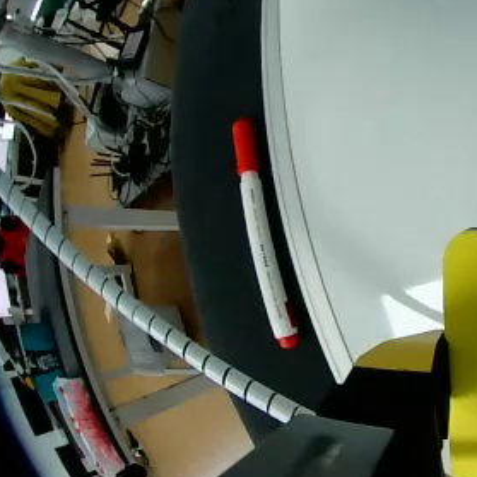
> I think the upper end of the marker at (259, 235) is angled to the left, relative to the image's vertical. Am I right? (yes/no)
Yes.
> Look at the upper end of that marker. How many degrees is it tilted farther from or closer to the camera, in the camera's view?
9 degrees farther.
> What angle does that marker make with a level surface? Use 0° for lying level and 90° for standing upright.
0 degrees.
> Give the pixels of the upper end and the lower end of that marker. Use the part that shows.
(244, 118) and (291, 348)
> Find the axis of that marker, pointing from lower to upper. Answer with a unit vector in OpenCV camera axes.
(-0.19, -0.97, 0.15)
